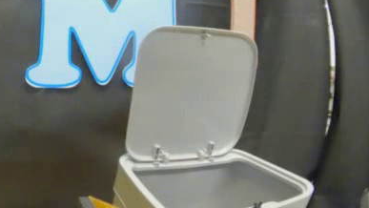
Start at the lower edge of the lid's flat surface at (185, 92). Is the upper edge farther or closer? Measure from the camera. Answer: Closer.
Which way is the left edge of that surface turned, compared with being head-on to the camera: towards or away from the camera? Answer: Towards.
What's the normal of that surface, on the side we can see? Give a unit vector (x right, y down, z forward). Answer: (0.47, 0.23, -0.85)
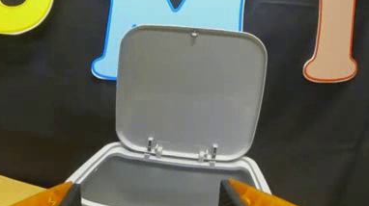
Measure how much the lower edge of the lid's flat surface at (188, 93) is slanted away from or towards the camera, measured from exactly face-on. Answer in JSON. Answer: {"direction": "away", "degrees": 16}
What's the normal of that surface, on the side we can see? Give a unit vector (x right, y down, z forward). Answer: (-0.08, 0.31, -0.95)
